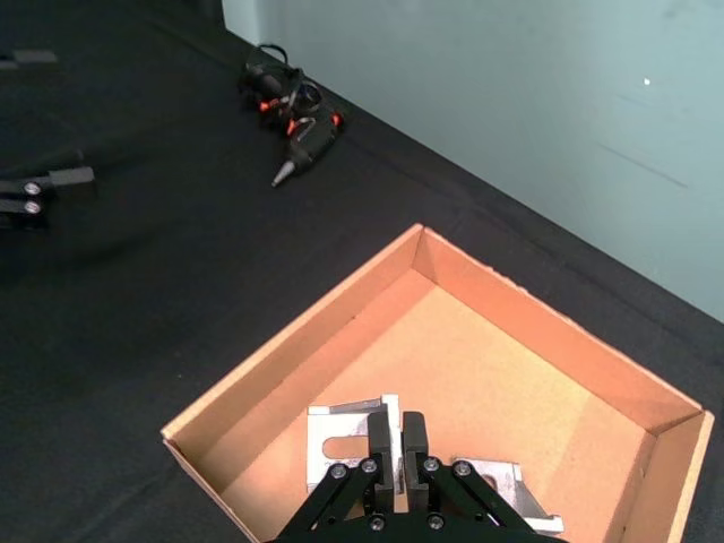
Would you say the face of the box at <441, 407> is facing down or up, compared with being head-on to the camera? Up
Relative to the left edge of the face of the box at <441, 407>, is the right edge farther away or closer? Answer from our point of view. Farther away
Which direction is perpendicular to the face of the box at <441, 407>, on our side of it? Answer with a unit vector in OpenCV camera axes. [0.14, -0.64, -0.75]
